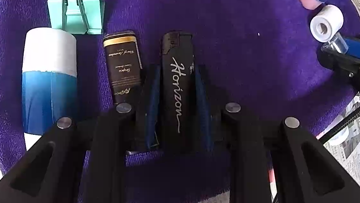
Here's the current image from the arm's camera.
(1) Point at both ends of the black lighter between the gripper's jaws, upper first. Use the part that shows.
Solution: (177,31) and (177,151)
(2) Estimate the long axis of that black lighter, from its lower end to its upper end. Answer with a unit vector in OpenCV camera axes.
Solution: [0.00, -1.00, 0.07]
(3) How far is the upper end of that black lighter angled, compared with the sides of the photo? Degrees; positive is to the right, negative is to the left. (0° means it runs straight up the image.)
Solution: 0
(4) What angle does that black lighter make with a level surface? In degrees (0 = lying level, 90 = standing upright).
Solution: 1 degree
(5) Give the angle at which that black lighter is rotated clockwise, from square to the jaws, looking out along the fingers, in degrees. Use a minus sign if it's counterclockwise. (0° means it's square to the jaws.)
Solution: 0
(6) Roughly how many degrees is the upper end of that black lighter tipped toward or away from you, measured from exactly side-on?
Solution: 7 degrees away from me
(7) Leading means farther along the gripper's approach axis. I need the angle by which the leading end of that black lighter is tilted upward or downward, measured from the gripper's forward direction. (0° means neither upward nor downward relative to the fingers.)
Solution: 47 degrees upward
